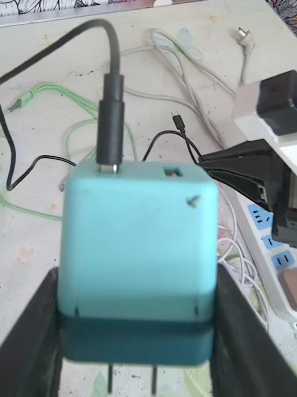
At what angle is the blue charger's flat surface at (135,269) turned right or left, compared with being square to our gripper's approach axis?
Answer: 2° left
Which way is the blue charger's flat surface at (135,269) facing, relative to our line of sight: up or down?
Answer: down
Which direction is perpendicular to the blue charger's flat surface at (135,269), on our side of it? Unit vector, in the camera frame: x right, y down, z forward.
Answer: (0.02, 0.26, -0.97)
